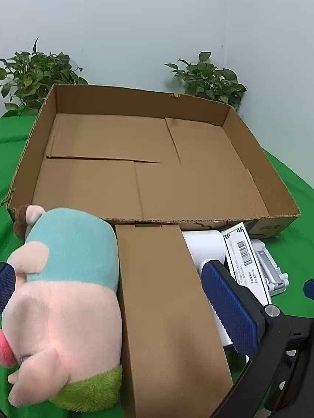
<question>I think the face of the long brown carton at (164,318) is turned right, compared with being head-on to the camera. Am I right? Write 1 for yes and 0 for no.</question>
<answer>1</answer>
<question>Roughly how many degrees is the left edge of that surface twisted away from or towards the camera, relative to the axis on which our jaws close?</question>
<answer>4° towards the camera.</answer>
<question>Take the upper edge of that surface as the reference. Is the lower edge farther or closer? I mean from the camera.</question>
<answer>Closer.</answer>
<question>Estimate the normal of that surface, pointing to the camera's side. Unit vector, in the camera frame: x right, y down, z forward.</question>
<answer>(0.20, -0.78, -0.59)</answer>
